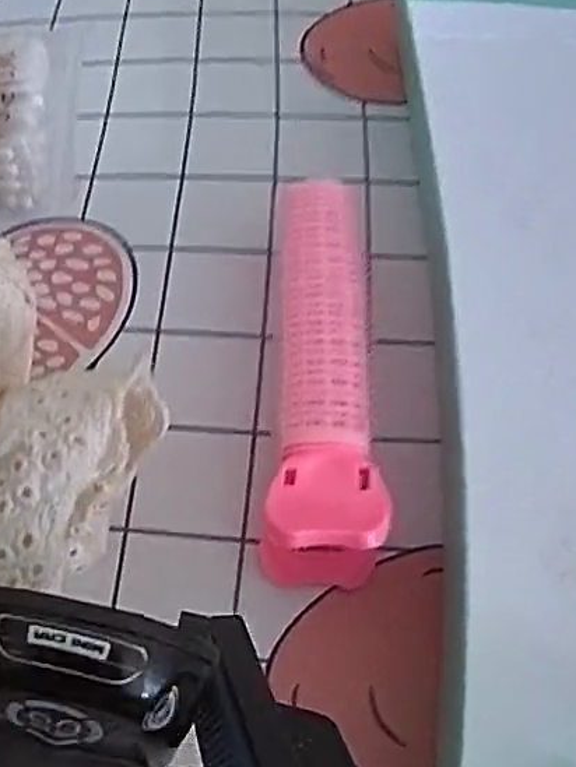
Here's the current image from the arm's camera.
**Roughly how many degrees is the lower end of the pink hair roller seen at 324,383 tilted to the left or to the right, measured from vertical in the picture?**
Right by 2°

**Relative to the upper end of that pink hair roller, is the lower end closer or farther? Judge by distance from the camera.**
Closer

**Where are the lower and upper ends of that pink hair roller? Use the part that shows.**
325,588 and 313,179

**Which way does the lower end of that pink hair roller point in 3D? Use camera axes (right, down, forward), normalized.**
(0.00, 0.84, -0.54)

